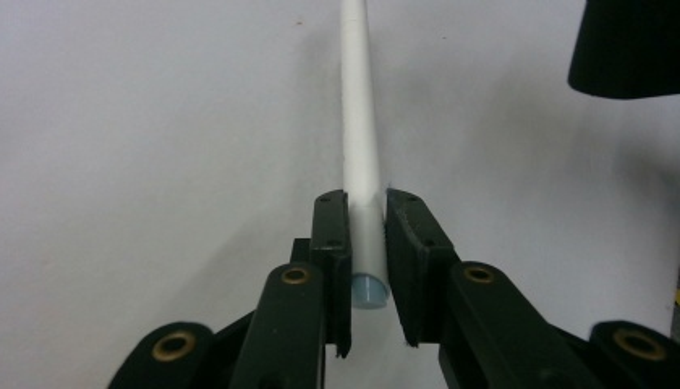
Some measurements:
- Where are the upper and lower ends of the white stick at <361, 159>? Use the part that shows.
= <351, 0> and <371, 307>
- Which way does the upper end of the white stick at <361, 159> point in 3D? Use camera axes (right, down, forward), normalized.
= x=-0.02, y=-0.88, z=0.48
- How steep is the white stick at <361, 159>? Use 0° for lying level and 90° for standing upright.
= 0°
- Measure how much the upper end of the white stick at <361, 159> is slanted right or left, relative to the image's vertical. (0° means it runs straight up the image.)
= 4° left
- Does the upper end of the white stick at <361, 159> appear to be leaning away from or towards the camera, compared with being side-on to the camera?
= away
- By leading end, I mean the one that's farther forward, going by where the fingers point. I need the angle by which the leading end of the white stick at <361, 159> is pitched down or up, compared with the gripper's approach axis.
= 44° up
